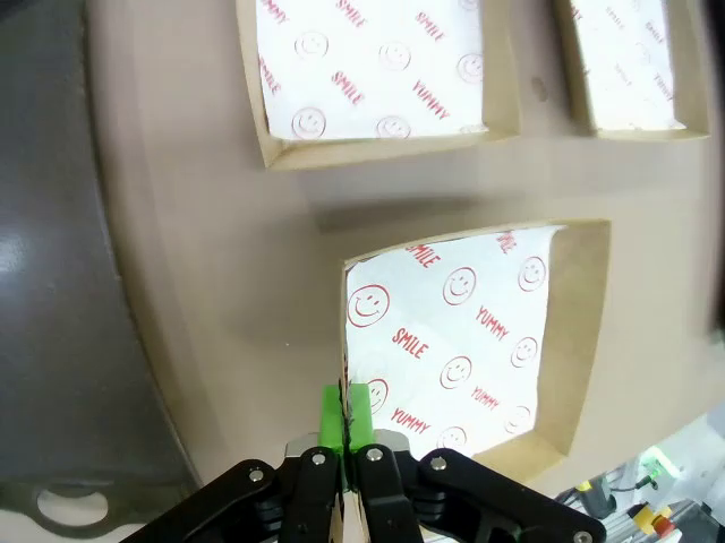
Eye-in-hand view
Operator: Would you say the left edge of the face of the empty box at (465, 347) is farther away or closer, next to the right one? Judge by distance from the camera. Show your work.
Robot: Normal (right, down, forward): (0.39, 0.25, -0.89)
Result: closer
